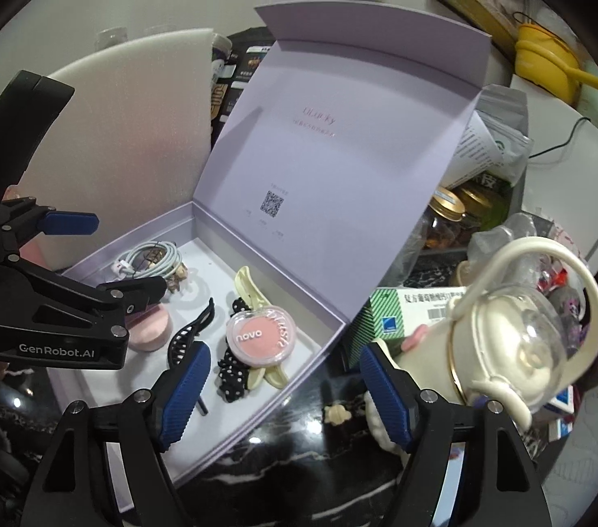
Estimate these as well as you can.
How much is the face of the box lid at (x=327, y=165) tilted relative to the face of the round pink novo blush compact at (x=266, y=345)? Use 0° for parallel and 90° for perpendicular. 53°.
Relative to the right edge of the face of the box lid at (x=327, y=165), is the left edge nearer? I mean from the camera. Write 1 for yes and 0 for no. 0
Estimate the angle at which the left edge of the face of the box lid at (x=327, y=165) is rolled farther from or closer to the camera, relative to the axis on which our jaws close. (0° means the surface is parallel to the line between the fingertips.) 32° farther from the camera.
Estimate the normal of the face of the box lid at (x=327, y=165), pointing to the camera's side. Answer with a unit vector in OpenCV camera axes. x=-0.48, y=0.05, z=-0.88
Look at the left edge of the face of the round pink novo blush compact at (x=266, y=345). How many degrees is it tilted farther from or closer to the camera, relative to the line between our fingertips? 0°.
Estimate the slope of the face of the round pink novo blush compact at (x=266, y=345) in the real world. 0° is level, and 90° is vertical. 7°.
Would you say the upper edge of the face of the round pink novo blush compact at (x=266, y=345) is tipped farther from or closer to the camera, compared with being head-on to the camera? Farther from the camera.
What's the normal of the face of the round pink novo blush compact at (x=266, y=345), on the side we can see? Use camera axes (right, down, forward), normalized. x=0.05, y=-0.66, z=-0.75
